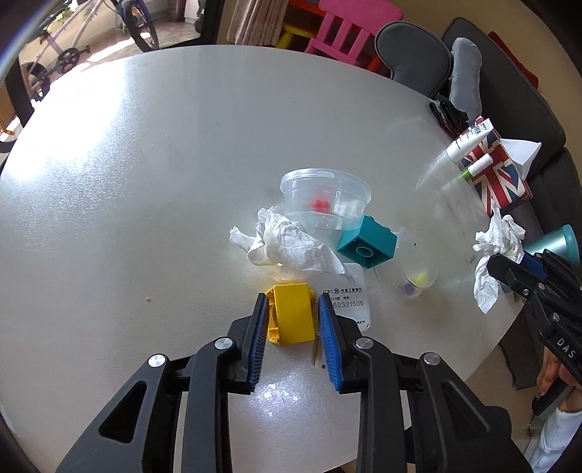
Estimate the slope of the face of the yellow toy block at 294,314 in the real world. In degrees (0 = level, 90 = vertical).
5°
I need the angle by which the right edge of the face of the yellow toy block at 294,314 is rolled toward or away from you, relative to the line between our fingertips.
away by 13°
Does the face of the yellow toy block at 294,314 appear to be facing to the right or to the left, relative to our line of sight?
right
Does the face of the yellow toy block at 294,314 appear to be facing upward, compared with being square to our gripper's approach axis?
yes
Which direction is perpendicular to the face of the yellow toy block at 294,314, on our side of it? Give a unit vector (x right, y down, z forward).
(0.22, -0.31, -0.92)
